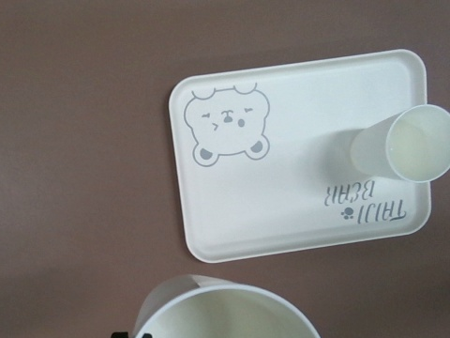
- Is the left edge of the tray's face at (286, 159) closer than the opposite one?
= Yep.
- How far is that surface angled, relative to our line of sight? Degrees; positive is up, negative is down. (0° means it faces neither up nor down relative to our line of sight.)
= 3
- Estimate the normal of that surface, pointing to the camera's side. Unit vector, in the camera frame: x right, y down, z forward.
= [0.23, -0.03, -0.97]
